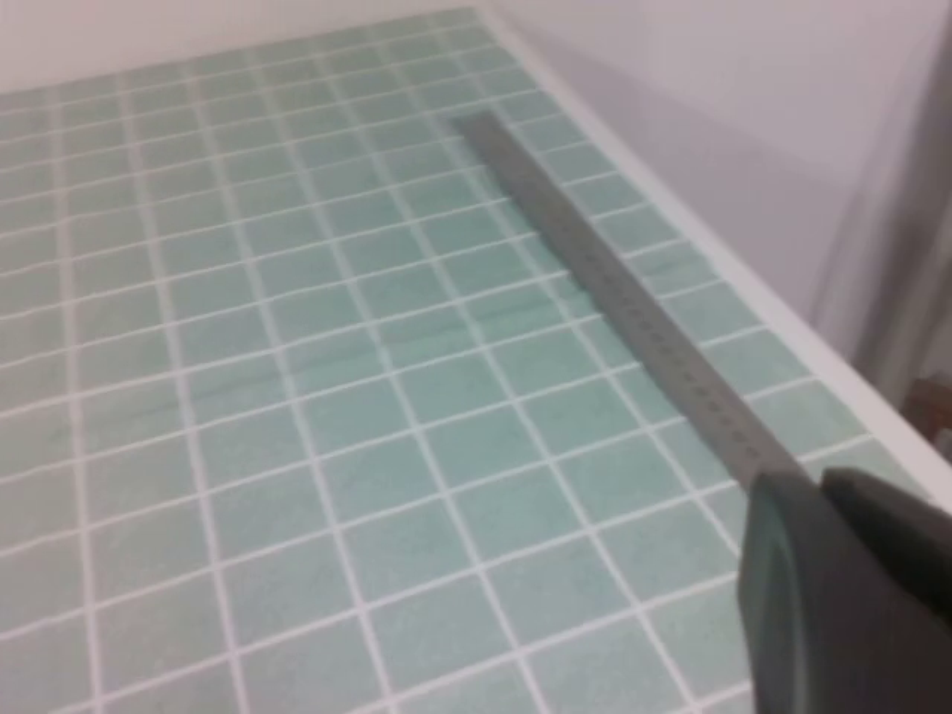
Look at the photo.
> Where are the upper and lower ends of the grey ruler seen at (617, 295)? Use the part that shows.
(464, 108) and (776, 486)
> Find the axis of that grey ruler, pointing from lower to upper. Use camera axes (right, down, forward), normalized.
[-0.37, -0.62, 0.69]
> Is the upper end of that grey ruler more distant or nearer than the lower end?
more distant
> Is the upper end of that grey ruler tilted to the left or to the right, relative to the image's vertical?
left
